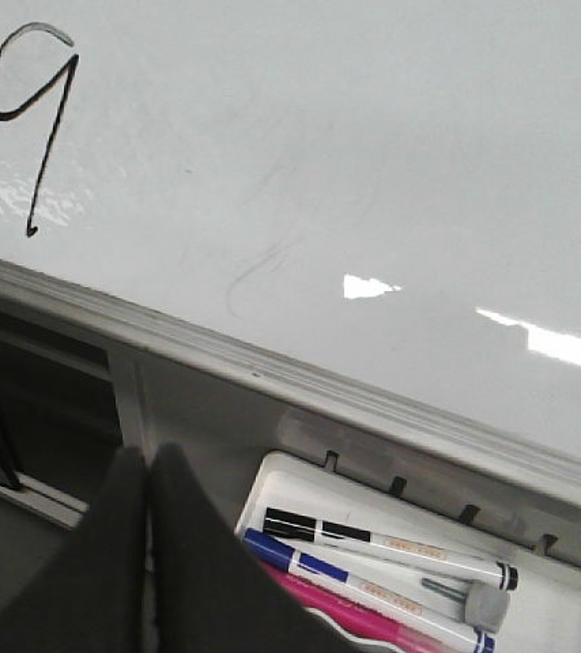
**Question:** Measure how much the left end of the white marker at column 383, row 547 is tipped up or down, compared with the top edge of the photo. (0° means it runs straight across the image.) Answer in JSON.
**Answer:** {"direction": "up", "degrees": 13}

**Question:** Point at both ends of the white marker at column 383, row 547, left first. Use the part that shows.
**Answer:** column 265, row 519 and column 518, row 579

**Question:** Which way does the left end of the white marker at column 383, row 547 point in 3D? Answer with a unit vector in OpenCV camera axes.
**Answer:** (-0.99, -0.15, 0.07)

